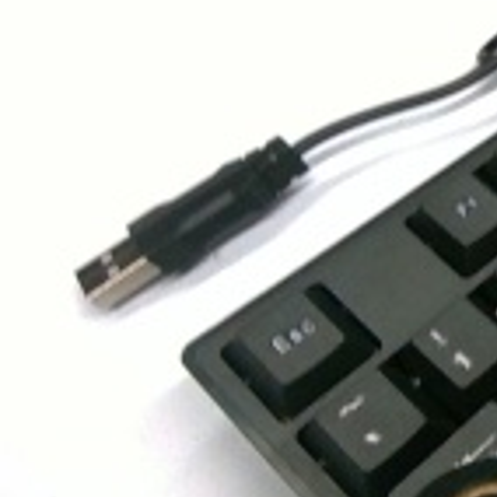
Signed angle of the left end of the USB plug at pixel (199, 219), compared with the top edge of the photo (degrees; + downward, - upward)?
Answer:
34
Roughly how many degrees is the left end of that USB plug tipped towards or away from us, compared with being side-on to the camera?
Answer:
1° away from us
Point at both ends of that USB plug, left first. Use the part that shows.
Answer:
(85, 295) and (297, 153)
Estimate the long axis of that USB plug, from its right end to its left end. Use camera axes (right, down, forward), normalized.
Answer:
[-0.77, 0.64, 0.00]
